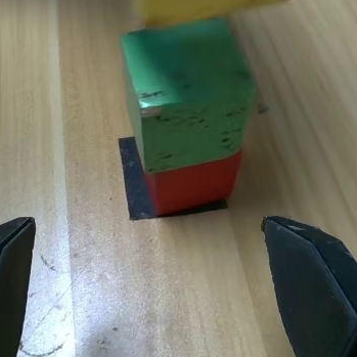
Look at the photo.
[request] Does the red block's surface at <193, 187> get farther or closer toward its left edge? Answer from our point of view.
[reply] Closer
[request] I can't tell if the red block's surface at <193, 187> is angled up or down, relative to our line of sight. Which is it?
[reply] Down
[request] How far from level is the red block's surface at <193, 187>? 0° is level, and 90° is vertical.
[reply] 90 degrees
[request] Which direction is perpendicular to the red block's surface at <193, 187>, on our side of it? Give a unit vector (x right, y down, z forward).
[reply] (0.31, 0.78, -0.54)
